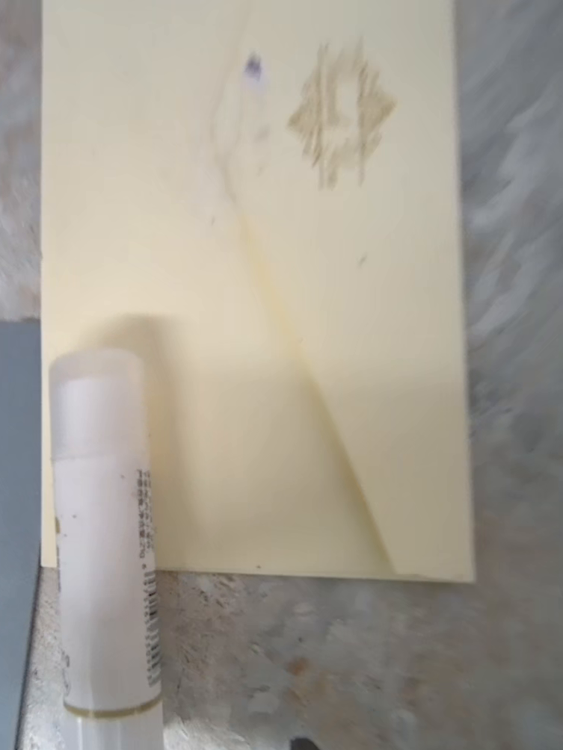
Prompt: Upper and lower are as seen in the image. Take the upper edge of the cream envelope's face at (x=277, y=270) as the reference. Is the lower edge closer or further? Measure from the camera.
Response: Closer.

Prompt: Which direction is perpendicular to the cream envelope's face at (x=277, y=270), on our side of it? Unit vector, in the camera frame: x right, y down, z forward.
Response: [0.01, -0.23, -0.97]

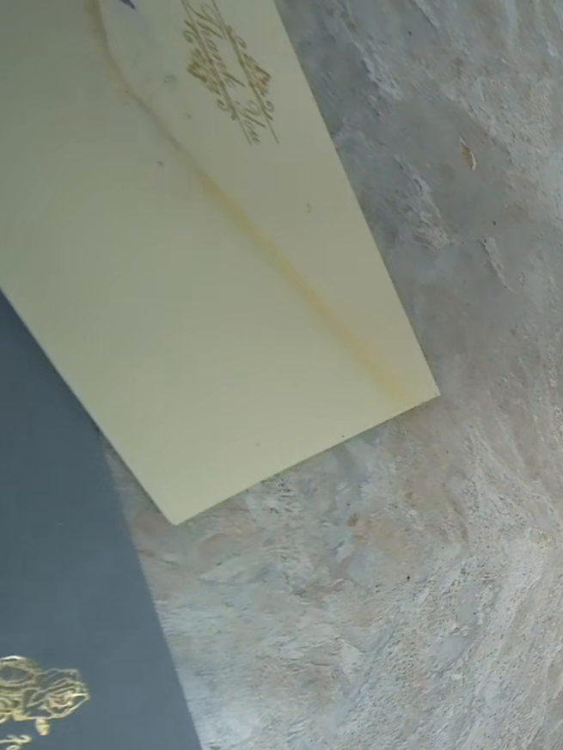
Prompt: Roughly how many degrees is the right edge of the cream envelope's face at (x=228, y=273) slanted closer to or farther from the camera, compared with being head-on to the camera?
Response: Farther by 29 degrees.

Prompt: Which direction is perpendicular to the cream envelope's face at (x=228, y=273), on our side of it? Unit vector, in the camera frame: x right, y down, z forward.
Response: [0.52, -0.03, -0.86]

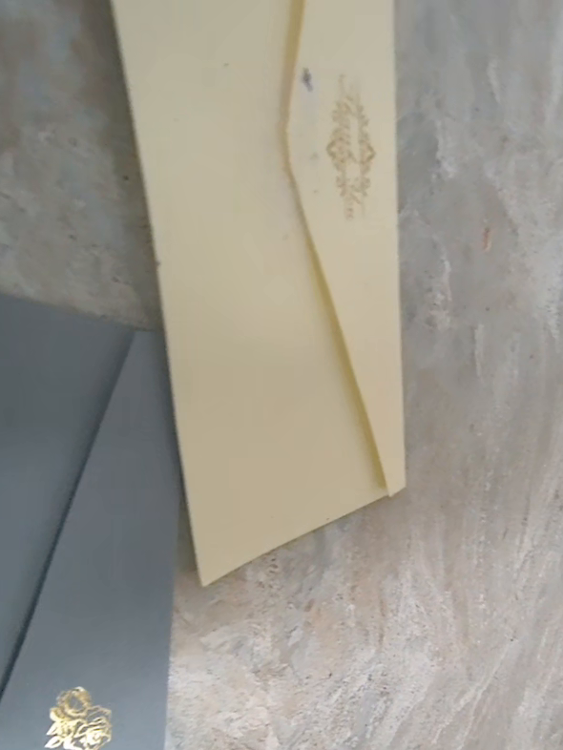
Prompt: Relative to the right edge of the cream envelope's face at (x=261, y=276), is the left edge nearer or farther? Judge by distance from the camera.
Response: Nearer.

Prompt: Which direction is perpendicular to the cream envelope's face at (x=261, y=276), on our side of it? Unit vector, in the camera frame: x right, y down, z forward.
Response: [0.69, 0.04, -0.72]

